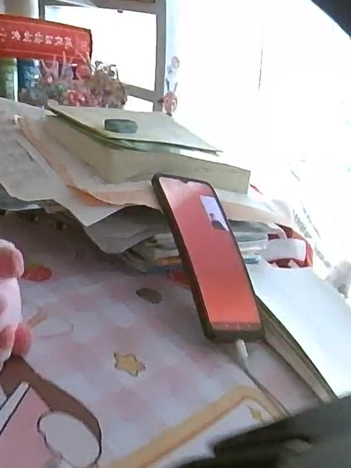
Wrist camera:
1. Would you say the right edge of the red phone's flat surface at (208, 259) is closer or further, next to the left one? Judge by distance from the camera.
Further.
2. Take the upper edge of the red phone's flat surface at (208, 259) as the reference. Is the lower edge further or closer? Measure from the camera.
Closer.
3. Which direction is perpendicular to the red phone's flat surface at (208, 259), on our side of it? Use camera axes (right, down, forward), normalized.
x=0.50, y=-0.53, z=-0.68
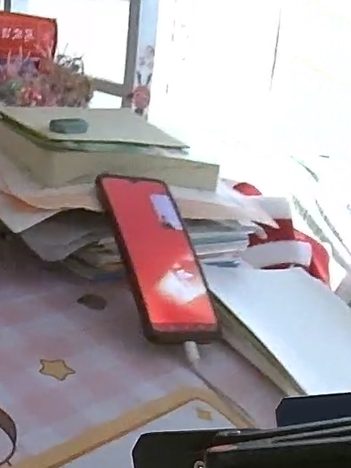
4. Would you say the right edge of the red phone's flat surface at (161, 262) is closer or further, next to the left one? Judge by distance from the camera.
Further.
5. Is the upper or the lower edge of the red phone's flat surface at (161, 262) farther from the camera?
The upper edge.
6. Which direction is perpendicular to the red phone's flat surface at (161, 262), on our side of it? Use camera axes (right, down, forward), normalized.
x=0.48, y=-0.56, z=-0.68
